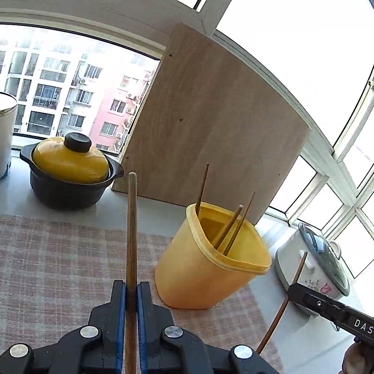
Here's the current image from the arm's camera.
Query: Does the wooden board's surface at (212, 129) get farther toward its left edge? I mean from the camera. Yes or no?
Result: no
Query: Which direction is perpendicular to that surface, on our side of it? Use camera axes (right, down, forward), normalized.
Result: [0.42, 0.49, -0.76]
